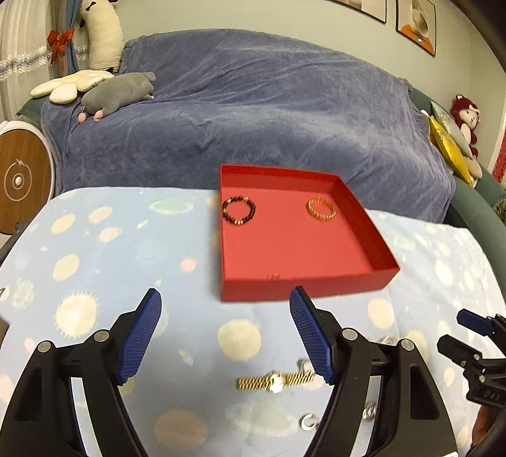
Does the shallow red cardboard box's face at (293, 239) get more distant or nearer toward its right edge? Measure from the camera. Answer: More distant
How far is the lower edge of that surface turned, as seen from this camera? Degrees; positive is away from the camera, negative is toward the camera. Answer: -45
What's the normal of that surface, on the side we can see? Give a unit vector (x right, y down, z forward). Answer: [0.14, -0.72, -0.68]
